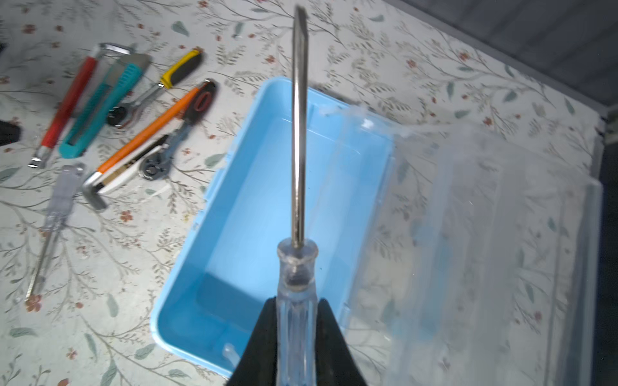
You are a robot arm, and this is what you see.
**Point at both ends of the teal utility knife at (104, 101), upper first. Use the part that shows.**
(141, 48) and (64, 158)

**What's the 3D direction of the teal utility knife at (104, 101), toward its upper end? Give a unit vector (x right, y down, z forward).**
(0.46, -0.87, 0.17)

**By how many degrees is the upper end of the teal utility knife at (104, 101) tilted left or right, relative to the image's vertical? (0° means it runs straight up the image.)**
35 deg right

